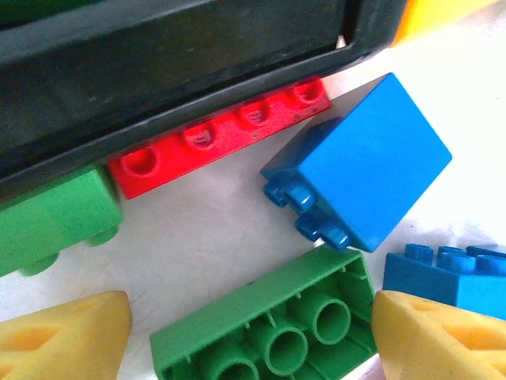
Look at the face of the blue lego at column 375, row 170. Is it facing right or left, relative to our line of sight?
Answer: Right.
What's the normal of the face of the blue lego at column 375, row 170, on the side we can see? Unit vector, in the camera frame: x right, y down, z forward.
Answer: [0.27, 0.02, -0.96]
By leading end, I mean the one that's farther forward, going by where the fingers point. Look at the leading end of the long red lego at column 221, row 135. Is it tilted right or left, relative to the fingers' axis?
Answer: Right.
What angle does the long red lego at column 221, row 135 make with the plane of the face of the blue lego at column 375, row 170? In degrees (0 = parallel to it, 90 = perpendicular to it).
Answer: 1°.
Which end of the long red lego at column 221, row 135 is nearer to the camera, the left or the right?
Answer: Left.
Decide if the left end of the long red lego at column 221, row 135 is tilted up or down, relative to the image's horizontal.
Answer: Down.
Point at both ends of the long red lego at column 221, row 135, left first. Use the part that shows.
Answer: column 116, row 182 and column 326, row 90
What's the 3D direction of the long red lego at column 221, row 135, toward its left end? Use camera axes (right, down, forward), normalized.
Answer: [-0.87, 0.43, -0.23]
